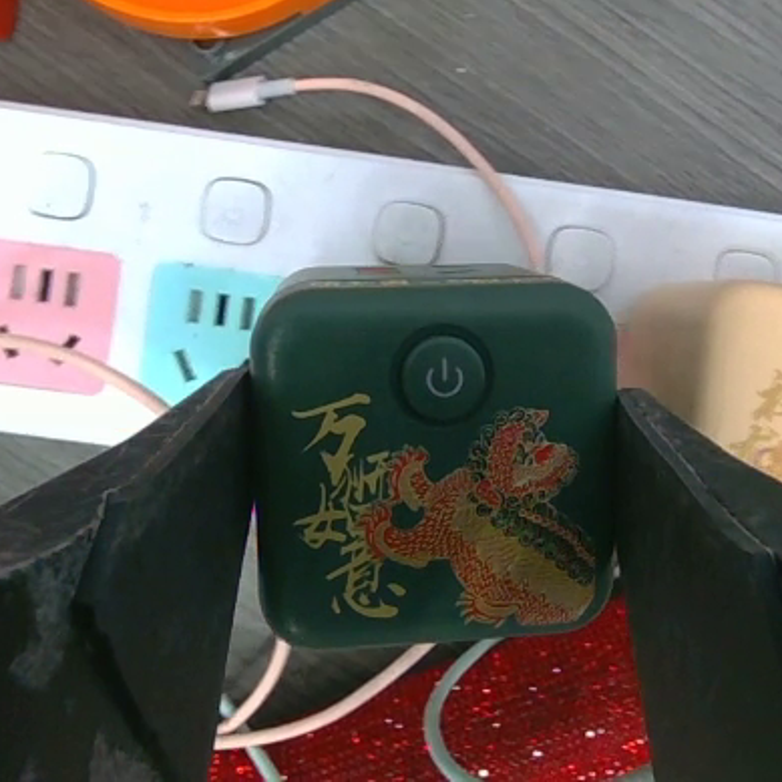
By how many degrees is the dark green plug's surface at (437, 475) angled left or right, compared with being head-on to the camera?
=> 8 degrees right
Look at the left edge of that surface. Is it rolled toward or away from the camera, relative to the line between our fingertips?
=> toward
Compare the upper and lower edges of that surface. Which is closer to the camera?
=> upper
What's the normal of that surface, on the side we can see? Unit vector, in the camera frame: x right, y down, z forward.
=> [0.08, 0.14, -0.99]
